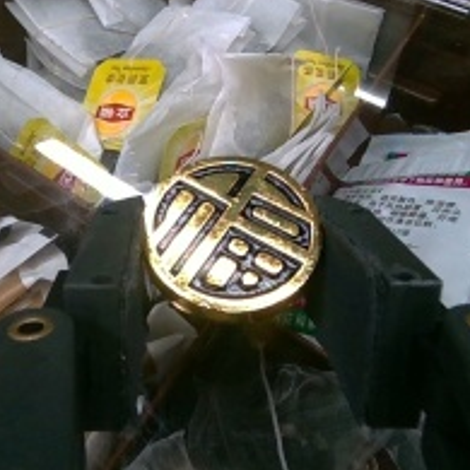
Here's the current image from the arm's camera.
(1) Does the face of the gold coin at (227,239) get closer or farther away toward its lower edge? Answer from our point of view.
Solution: closer
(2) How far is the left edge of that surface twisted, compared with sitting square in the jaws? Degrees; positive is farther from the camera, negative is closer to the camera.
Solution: 5
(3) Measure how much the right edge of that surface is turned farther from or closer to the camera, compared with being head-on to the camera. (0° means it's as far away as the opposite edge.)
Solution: 0°
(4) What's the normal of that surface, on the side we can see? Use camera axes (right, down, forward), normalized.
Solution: x=0.01, y=-0.53, z=-0.85
